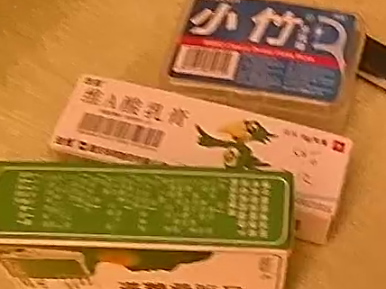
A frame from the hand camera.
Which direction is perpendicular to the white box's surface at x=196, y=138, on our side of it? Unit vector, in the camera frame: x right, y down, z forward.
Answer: [-0.04, -0.47, -0.88]
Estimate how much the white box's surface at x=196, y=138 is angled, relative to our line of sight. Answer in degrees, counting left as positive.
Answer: 2
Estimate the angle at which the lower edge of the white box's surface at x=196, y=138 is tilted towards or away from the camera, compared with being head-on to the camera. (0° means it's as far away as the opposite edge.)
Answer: Towards the camera by 28°.
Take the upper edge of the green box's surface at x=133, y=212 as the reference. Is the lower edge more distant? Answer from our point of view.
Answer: No.
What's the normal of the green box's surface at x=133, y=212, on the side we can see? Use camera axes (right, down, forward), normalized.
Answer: [0.00, -0.43, -0.90]
